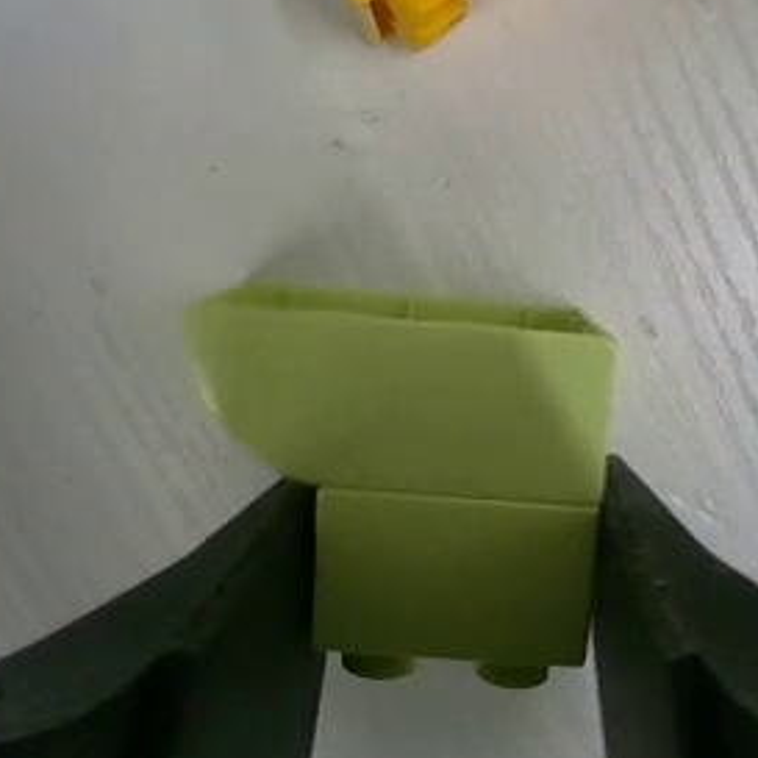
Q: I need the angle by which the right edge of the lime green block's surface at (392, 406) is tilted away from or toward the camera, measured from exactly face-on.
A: 5° toward the camera
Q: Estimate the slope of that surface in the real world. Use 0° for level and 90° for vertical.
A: 5°
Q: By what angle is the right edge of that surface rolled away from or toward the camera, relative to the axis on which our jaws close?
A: 0°
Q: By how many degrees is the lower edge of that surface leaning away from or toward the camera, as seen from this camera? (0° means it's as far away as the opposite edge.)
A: 15° away from the camera
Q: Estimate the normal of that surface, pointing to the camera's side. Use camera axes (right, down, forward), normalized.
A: x=-0.10, y=0.23, z=-0.97
